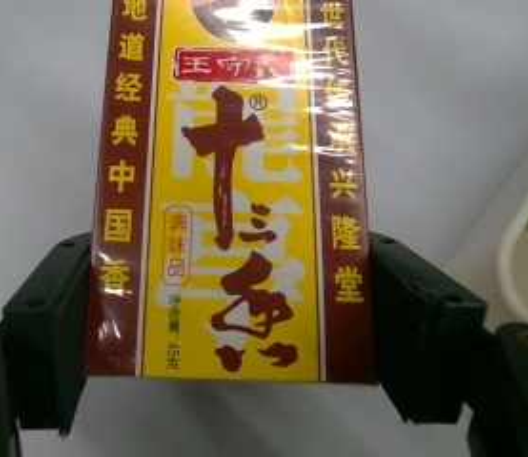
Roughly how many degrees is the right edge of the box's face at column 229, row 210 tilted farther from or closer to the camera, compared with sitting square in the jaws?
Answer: closer to the camera by 1°
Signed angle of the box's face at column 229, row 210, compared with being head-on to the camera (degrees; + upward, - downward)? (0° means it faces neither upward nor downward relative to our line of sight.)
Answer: 16
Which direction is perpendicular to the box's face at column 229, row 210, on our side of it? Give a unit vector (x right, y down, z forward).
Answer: (0.17, -0.23, -0.96)
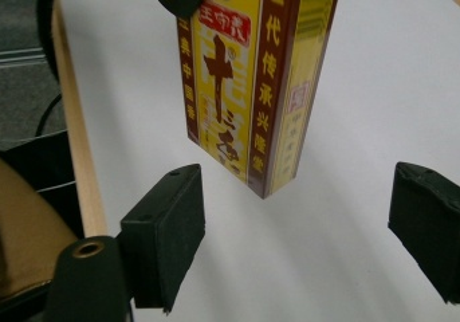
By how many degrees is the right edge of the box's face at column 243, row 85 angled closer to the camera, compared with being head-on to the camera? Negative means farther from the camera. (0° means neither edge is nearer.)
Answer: 45
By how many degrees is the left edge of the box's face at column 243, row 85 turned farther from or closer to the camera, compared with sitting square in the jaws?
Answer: farther from the camera by 38°
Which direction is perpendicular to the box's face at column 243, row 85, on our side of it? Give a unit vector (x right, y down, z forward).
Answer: (-0.71, 0.41, -0.58)
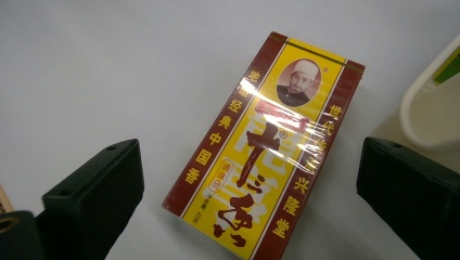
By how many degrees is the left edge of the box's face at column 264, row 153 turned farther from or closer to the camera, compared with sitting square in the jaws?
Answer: farther from the camera by 4°
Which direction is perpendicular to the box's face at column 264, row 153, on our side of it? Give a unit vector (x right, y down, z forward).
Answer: (-0.06, -0.37, -0.93)
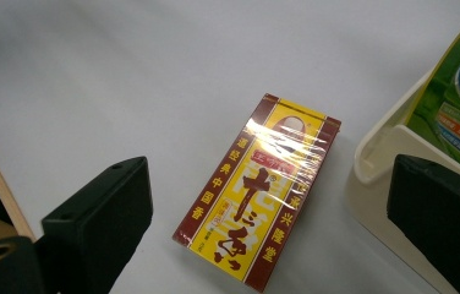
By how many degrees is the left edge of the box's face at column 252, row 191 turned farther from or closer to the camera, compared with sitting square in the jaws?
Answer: farther from the camera by 4°
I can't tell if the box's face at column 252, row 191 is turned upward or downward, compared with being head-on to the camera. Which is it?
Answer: upward
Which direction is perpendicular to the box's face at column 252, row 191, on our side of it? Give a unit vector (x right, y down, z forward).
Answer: (-0.11, -0.49, -0.87)
